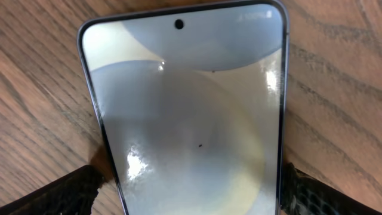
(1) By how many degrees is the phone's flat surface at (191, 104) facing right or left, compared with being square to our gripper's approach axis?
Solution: 0°.
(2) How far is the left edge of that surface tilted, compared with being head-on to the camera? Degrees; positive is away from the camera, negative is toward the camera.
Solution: 0
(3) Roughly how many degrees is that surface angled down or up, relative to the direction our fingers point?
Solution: 10° up.
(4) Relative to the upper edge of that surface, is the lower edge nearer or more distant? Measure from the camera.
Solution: More distant.
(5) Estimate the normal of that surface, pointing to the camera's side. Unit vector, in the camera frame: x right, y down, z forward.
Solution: [-0.01, 0.28, -0.96]
